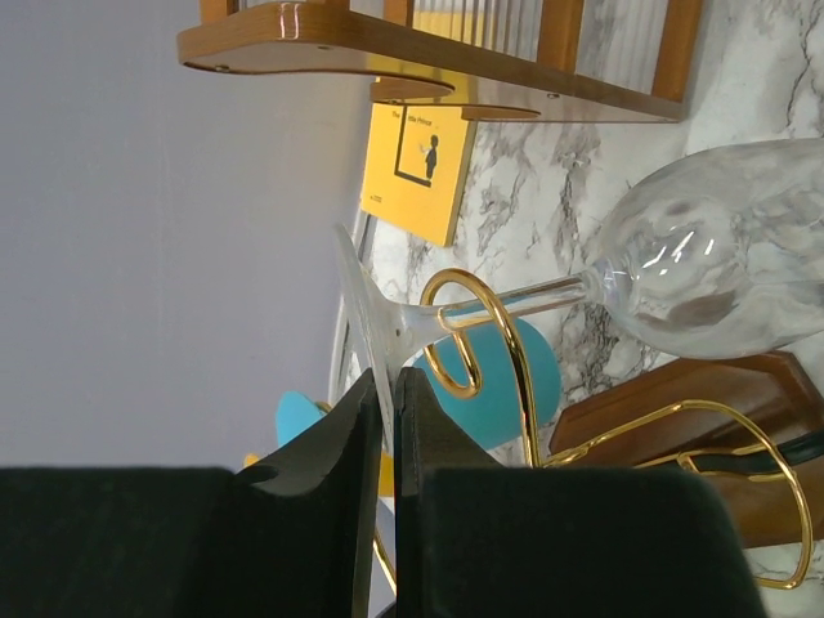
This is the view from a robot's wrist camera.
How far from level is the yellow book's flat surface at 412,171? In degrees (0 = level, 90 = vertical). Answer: 1 degree
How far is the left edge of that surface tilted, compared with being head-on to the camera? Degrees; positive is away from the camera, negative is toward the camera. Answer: 47
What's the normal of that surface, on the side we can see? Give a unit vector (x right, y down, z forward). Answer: (-0.73, 0.17, -0.66)
